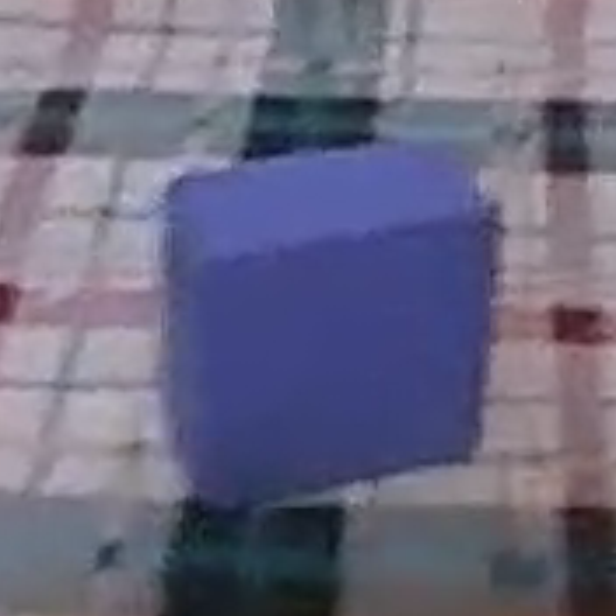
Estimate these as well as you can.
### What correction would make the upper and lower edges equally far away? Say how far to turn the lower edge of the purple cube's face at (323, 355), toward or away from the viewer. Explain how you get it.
Normal (right, down, forward): (0.29, 0.49, -0.82)
Result: Turn it 32 deg toward the viewer

